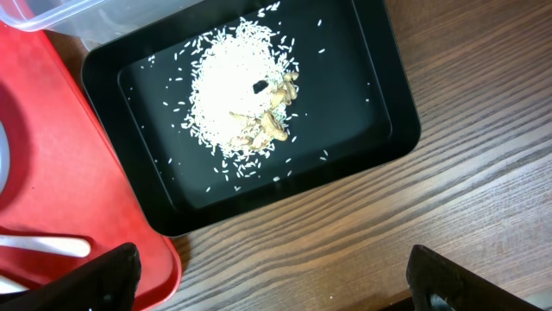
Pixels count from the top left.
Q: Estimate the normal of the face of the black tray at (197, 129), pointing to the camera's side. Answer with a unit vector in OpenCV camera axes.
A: (-0.02, 0.17, -0.99)
